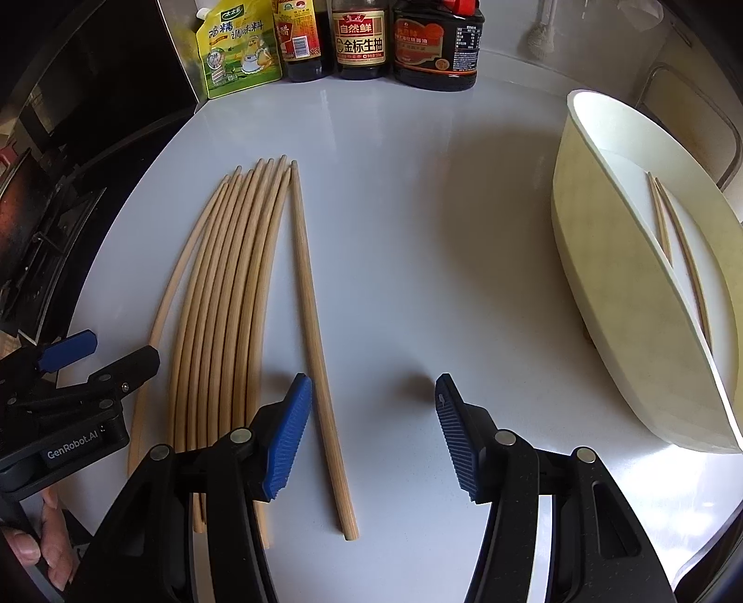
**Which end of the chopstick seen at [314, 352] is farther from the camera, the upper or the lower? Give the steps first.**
Ends: upper [295, 160]; lower [354, 539]
Axis, lower to upper (right, down, forward): x=-0.21, y=-0.88, z=0.42
Result: Upper.

